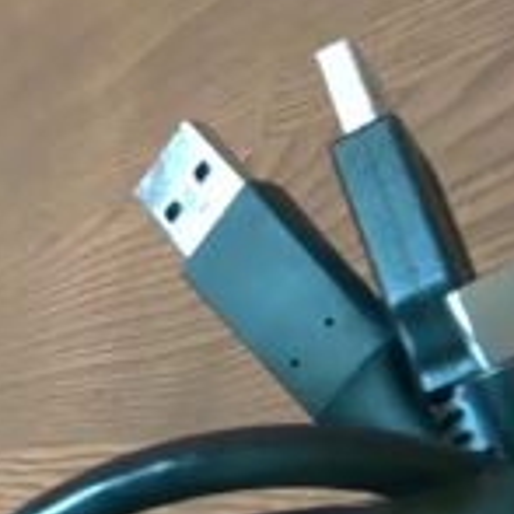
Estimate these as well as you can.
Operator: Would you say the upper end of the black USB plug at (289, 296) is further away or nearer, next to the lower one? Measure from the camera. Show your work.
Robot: Ends: upper (156, 149); lower (421, 444)
Axis, lower to upper (right, down, forward): x=-0.63, y=-0.70, z=0.33
Result: Further away
